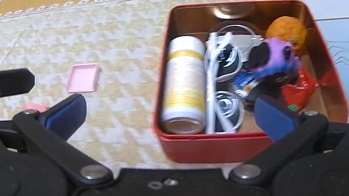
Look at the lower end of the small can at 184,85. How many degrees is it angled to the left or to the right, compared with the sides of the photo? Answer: Left by 4 deg.
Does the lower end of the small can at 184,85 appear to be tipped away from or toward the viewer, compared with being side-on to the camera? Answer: Toward.
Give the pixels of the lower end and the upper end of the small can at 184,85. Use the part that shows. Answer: 181,134 and 187,36
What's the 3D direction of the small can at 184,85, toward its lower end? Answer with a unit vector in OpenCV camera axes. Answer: [-0.07, 0.85, -0.52]
